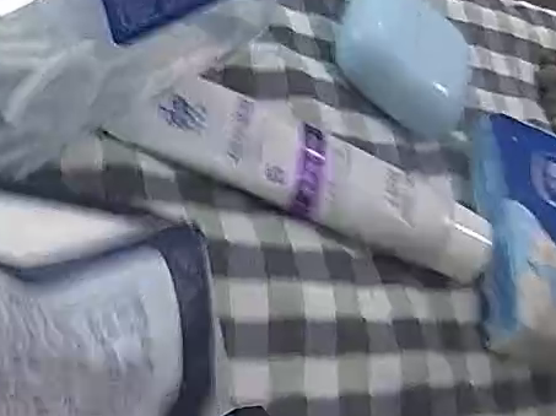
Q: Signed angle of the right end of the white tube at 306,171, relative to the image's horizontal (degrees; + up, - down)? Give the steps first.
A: Ends: right 488,257; left 118,93
Result: -24
